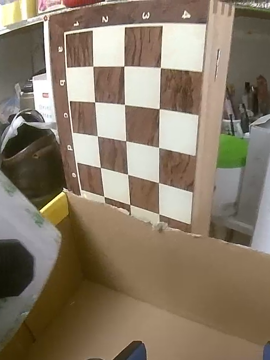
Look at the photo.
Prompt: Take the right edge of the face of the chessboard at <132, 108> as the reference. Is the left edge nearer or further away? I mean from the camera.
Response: Further away.

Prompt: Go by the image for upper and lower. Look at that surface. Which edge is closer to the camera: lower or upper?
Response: Upper.

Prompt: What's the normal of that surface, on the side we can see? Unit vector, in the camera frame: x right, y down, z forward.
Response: x=-0.57, y=0.42, z=-0.70

